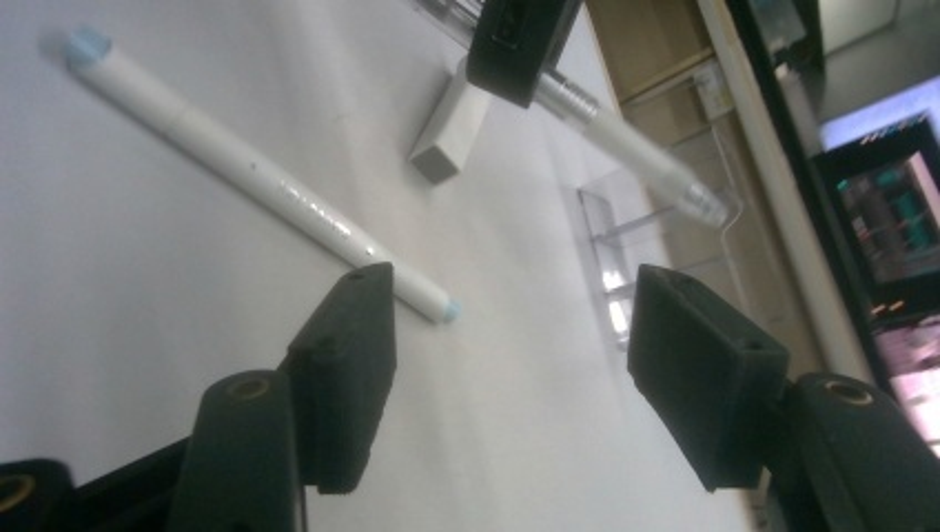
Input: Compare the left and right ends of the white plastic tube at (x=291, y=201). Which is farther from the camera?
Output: right
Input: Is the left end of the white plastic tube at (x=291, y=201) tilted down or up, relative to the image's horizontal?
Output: up
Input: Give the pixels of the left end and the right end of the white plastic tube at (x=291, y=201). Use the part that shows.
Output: (x=66, y=42) and (x=456, y=317)
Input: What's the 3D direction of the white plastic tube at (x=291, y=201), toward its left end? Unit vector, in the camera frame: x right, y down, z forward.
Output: (-0.65, -0.53, -0.55)
